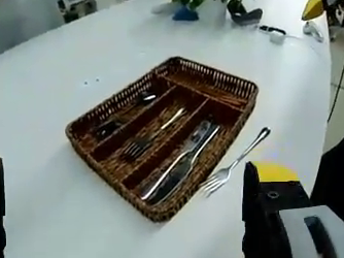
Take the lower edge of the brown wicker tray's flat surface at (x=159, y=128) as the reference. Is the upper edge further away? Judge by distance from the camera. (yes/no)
yes
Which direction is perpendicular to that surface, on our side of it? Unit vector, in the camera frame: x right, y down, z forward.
x=-0.01, y=-0.65, z=-0.76
